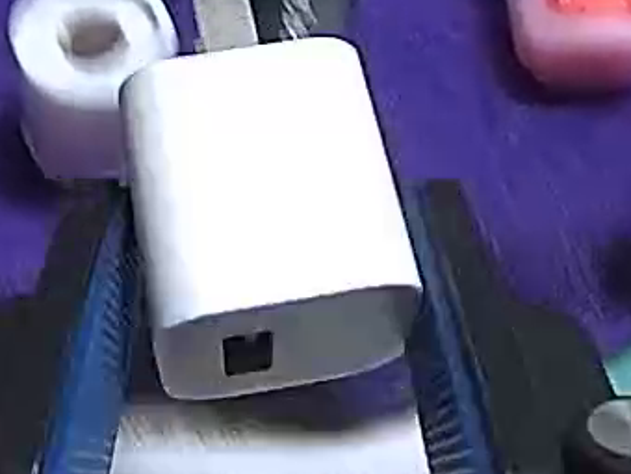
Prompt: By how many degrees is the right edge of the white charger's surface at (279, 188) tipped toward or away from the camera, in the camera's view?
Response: 3 degrees away.

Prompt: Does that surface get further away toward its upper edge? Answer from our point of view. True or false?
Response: True.

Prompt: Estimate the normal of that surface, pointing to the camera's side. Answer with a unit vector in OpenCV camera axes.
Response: (0.08, -0.34, -0.94)

